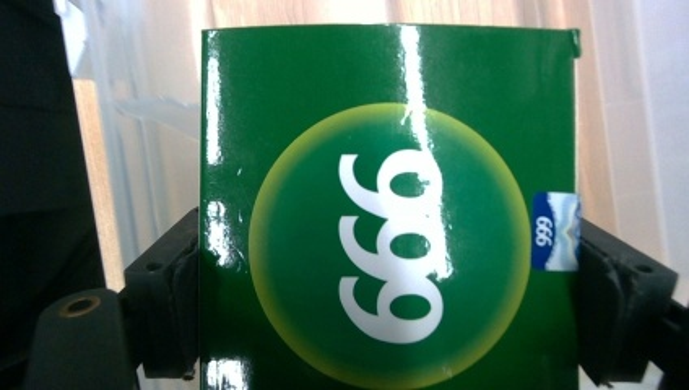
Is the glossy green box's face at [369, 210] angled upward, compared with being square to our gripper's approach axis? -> yep
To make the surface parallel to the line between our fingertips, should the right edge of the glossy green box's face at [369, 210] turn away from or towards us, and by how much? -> 0 degrees
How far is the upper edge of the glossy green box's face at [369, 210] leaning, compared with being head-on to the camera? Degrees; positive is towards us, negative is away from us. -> 4
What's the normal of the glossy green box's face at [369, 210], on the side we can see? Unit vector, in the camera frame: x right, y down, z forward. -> [0.01, 0.03, -1.00]
